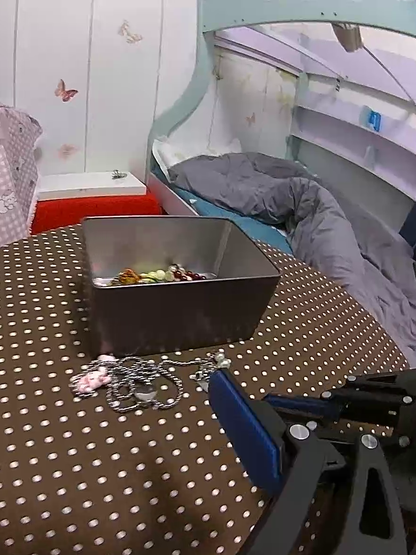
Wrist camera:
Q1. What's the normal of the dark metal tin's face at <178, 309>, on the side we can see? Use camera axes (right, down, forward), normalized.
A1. x=0.41, y=0.60, z=-0.69

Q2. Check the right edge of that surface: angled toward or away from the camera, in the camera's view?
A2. away

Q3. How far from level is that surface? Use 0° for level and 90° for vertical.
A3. 89°

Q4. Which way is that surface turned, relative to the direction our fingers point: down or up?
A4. down

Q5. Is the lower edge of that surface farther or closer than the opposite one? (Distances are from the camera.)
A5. farther

